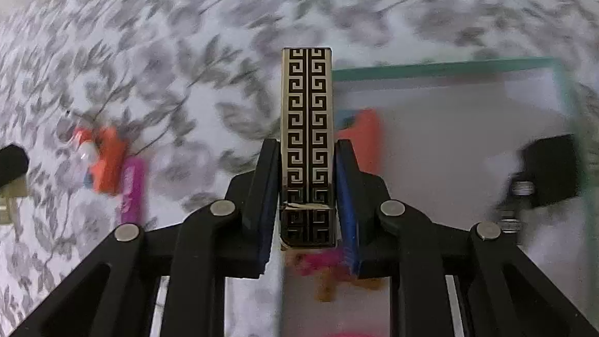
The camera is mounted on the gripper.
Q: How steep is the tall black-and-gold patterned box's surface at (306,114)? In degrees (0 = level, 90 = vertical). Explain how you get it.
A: Normal (right, down, forward): (-0.01, -0.13, -0.99)
Up: (-0.20, -0.27, -0.94)
Result: 14 degrees.
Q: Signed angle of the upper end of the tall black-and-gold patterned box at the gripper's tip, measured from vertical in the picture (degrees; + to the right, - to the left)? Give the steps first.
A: Ends: upper (308,47); lower (306,248)
Result: 1
